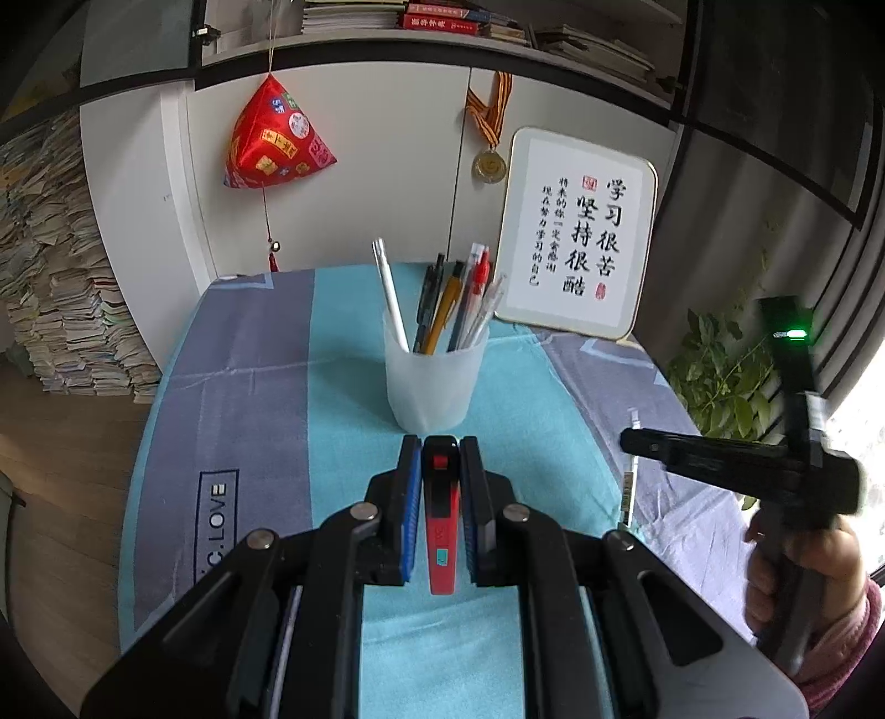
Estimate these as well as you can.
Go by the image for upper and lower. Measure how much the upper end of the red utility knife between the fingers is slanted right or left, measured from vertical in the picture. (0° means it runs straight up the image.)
1° left.
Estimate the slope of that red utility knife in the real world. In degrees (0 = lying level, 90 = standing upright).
62°.
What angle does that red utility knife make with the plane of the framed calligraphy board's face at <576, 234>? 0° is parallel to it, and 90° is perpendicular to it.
1°.
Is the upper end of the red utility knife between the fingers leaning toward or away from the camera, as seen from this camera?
Toward.
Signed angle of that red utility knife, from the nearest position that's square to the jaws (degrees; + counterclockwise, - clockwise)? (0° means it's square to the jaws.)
1
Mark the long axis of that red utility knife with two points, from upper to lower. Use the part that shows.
<441, 436> and <443, 595>
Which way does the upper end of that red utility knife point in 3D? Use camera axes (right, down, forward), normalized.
x=-0.01, y=-0.95, z=-0.30
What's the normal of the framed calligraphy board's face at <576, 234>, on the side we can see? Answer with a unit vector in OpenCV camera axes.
x=-0.06, y=0.33, z=-0.94
